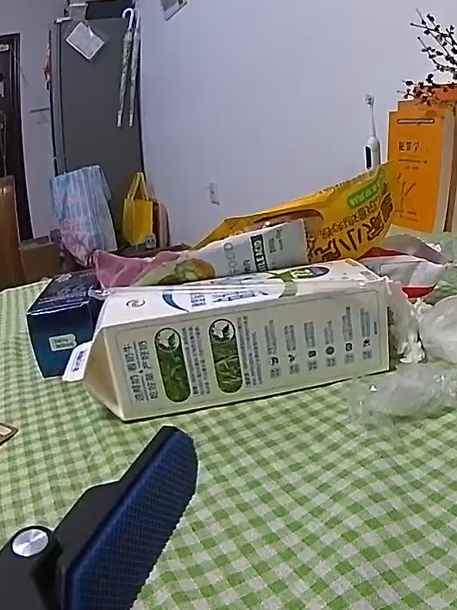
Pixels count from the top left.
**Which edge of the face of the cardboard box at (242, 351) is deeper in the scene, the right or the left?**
Right.

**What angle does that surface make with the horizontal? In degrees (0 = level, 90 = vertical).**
90 degrees.

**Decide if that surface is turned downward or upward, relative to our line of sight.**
Down.

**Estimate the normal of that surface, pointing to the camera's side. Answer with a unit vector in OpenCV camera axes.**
[0.12, 0.28, -0.95]

